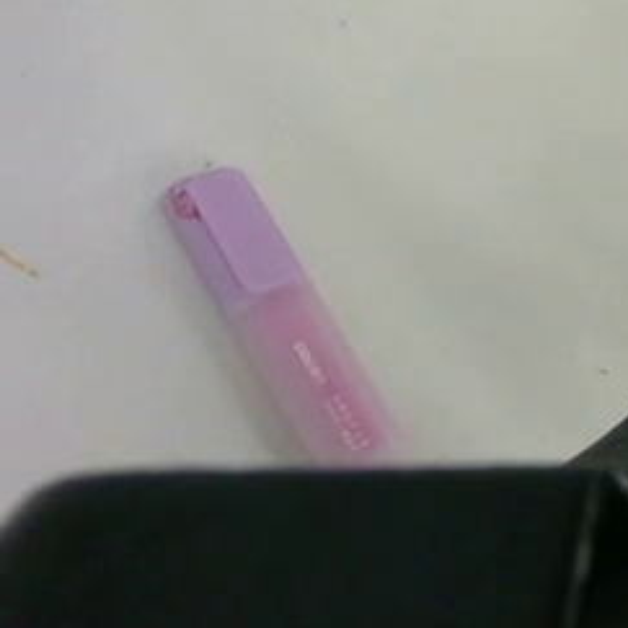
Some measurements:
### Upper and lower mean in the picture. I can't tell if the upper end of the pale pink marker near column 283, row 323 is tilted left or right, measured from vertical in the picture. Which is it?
Left

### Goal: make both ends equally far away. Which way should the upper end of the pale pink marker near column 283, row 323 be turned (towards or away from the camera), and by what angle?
Turn it 14° towards the camera

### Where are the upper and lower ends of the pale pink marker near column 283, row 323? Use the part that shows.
column 195, row 175 and column 368, row 466

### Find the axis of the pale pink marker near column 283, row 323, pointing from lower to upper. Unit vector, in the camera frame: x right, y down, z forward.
(-0.48, -0.85, 0.23)

